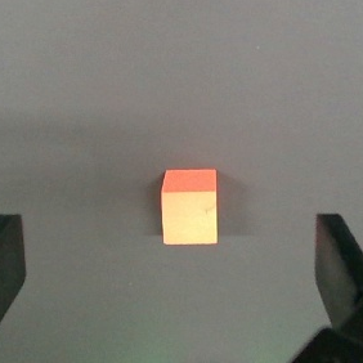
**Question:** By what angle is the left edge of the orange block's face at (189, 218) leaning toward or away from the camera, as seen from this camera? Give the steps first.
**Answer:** Normal (right, down, forward): (-0.03, 0.39, -0.92)
Result: away by 1 deg

